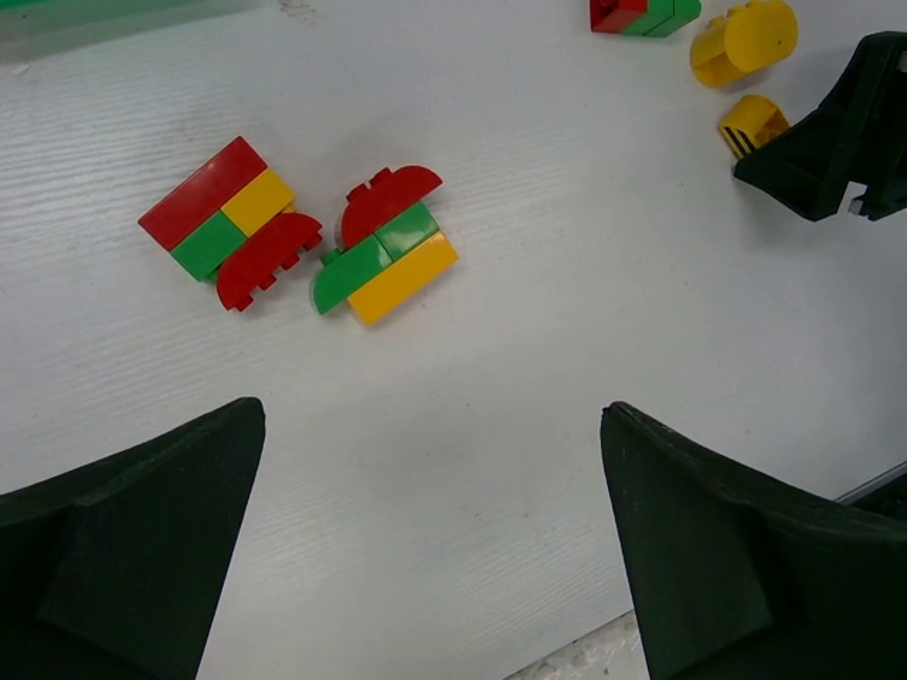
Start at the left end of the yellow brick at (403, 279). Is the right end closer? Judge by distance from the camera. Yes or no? No
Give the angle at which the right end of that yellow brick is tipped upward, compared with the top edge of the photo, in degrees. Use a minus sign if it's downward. 37
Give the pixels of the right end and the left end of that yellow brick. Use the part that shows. (450, 244) and (357, 314)
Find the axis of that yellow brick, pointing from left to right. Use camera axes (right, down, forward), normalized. (0.77, -0.60, 0.21)
